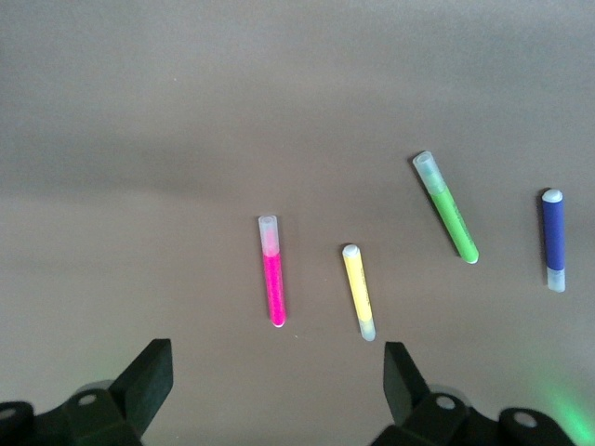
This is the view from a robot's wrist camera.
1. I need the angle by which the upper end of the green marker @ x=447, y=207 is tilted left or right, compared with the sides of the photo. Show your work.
Ends: upper x=420, y=153; lower x=474, y=263
Result: 26 deg left
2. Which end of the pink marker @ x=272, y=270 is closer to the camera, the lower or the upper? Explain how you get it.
Ends: lower x=278, y=326; upper x=267, y=215
Axis, upper to lower (right, down, forward): (0.04, 0.85, 0.53)
Result: upper
